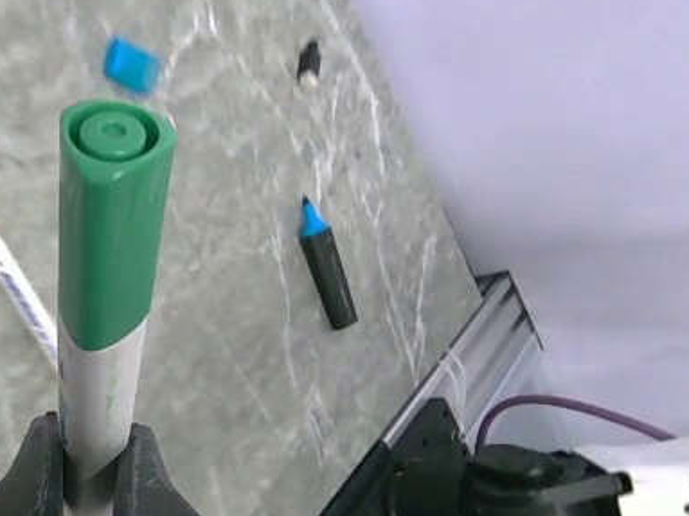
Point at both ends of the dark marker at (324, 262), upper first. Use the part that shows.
(304, 197) and (345, 327)
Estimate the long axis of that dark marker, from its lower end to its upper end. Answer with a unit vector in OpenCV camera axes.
(-0.30, -0.95, -0.10)
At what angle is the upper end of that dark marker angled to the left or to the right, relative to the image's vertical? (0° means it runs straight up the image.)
18 degrees to the left
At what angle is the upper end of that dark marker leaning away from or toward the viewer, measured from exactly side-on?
6 degrees toward the viewer
